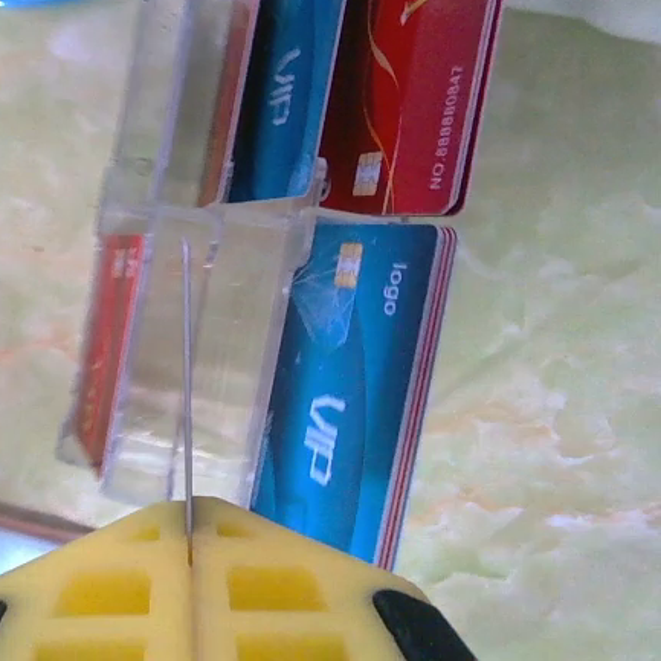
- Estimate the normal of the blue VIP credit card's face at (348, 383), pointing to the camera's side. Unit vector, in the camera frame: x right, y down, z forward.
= x=-0.76, y=-0.11, z=-0.65
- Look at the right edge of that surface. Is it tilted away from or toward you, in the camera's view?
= Toward.
